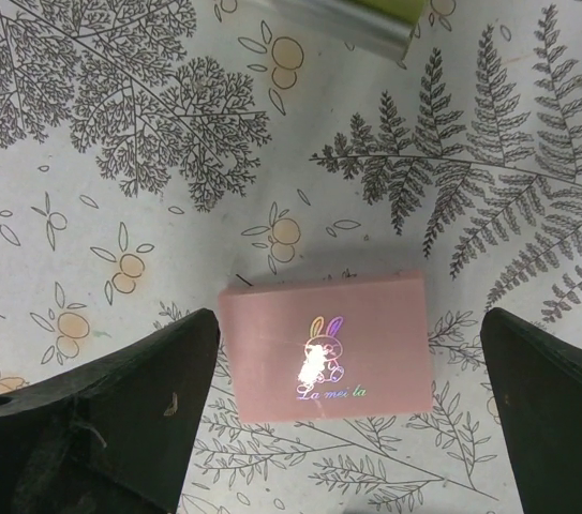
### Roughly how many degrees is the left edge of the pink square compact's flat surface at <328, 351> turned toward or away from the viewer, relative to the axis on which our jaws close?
away from the viewer by 2°

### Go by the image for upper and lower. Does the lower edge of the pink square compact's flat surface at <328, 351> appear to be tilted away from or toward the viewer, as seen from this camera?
away from the viewer

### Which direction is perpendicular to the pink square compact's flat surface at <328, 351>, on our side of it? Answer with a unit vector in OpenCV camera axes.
x=-0.17, y=0.21, z=-0.96

